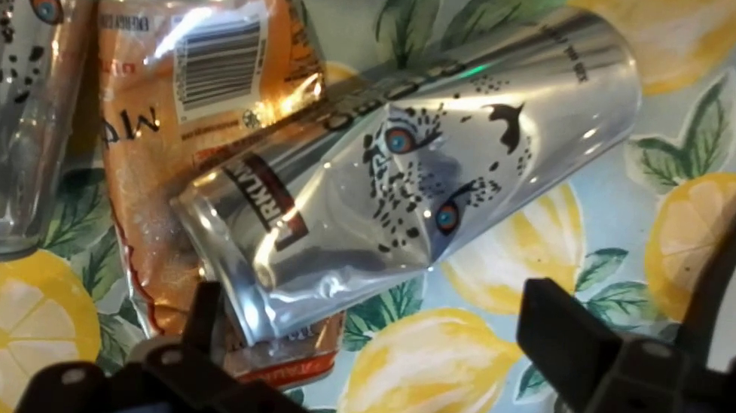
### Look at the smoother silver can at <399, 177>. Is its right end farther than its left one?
yes

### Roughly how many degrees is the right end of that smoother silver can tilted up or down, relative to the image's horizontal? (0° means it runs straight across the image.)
up by 29 deg

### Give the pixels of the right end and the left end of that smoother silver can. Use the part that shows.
<630, 51> and <211, 279>

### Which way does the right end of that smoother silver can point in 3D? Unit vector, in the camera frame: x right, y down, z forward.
x=0.84, y=-0.47, z=0.27

